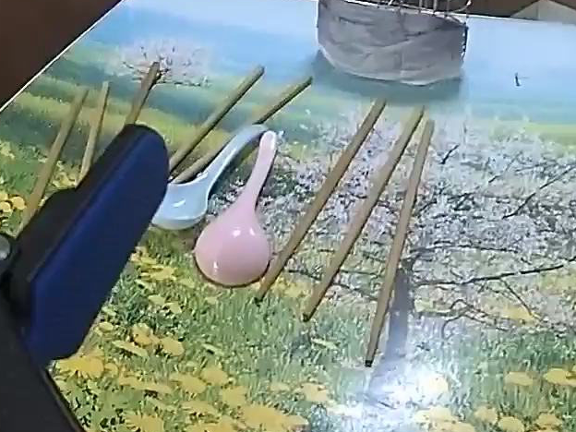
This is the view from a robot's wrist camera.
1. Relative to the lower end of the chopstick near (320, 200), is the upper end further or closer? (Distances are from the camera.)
Further.
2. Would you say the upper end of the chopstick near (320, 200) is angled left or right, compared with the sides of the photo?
Right.
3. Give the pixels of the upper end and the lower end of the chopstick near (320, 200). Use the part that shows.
(382, 99) and (257, 298)
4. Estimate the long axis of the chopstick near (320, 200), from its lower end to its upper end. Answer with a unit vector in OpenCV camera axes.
[0.45, -0.68, 0.58]
